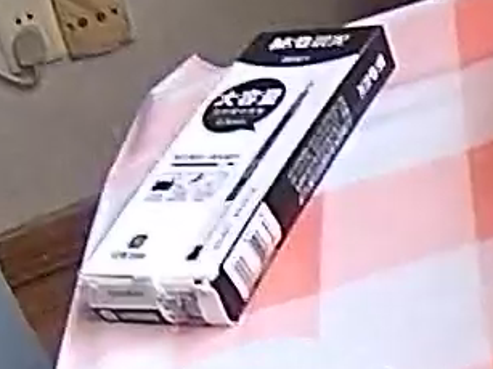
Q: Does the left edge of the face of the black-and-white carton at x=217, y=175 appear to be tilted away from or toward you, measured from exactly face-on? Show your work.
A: Normal (right, down, forward): x=-0.35, y=-0.79, z=-0.51
Result: Away from me
